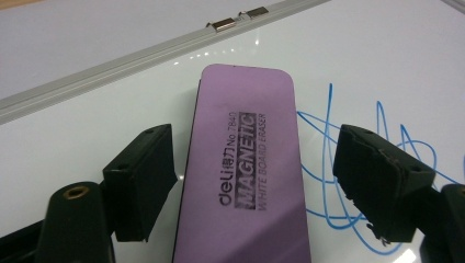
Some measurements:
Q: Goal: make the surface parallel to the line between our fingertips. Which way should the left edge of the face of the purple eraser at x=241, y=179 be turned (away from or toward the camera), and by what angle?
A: Turn it 5 degrees away from the camera
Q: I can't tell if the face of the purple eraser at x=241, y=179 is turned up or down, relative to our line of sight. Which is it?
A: Up
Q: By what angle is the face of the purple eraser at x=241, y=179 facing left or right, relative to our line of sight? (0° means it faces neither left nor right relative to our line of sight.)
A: 7 degrees right
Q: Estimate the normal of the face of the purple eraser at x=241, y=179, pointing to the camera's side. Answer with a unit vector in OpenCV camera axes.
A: [0.08, -0.49, -0.87]
